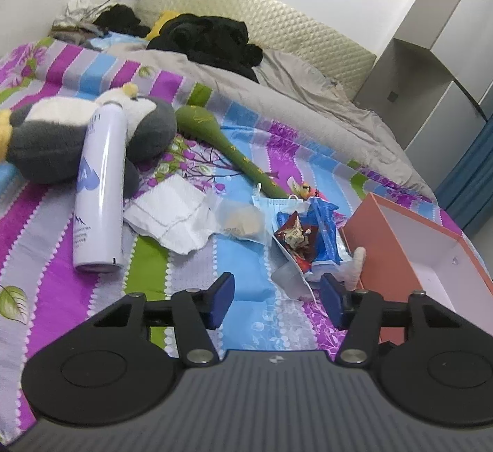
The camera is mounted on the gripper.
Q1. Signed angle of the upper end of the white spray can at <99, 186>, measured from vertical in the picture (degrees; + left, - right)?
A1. -4

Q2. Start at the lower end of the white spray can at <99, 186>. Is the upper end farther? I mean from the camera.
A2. Yes.

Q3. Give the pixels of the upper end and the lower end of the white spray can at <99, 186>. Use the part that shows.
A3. <112, 102> and <99, 272>

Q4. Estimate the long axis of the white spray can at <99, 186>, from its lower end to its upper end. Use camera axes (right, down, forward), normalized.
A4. (-0.18, -0.94, 0.29)

